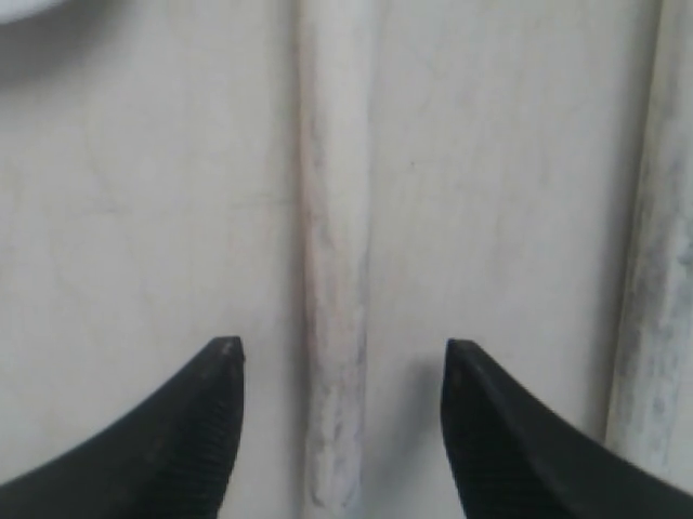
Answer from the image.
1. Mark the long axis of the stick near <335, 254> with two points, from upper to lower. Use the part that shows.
<334, 0> and <336, 518>
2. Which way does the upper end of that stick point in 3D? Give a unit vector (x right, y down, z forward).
x=0.00, y=-0.95, z=-0.31
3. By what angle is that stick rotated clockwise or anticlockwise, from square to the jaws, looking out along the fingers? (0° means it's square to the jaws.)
0°
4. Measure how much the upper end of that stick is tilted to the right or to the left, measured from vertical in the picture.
0°
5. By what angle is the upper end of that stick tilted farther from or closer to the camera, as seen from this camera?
22° closer
